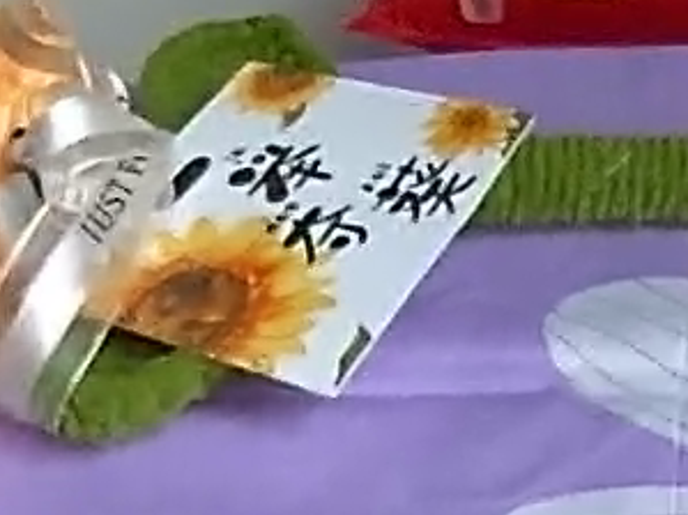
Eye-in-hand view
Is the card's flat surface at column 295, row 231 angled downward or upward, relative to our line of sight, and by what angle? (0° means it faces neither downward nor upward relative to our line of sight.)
51° up
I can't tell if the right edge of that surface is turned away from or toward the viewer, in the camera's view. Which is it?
toward
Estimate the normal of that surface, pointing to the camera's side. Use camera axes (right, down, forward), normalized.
[-0.13, -0.75, -0.65]
